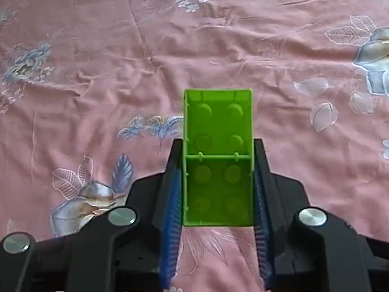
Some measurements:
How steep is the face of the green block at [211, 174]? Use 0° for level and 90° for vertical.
37 degrees
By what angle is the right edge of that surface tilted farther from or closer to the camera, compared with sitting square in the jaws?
1 degree farther from the camera
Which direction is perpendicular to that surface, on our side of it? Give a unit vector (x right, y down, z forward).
(-0.04, -0.07, -1.00)
